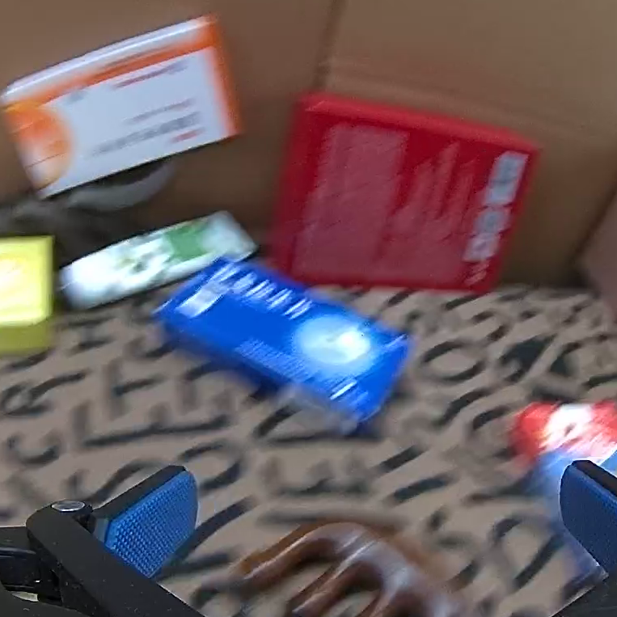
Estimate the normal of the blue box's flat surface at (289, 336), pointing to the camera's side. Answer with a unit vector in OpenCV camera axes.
x=0.17, y=-0.73, z=-0.67

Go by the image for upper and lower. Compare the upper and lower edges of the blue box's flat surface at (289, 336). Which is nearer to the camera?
lower

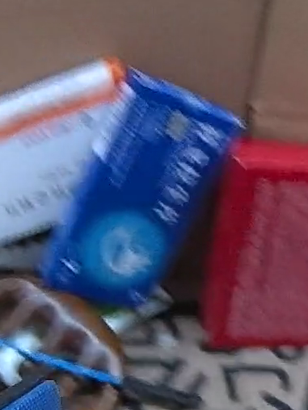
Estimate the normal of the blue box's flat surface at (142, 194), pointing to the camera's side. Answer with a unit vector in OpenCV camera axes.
x=0.23, y=0.45, z=-0.86

